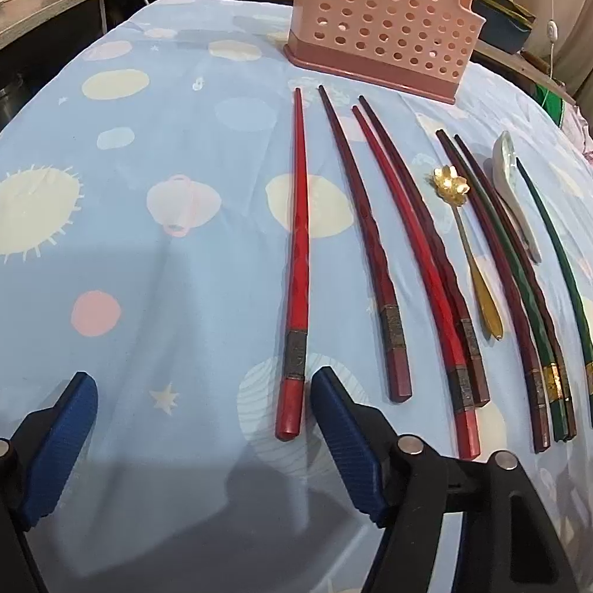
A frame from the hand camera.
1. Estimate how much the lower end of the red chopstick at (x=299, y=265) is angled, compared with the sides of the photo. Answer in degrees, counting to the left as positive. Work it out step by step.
Ends: lower (x=285, y=440); upper (x=296, y=88)
Result: 2
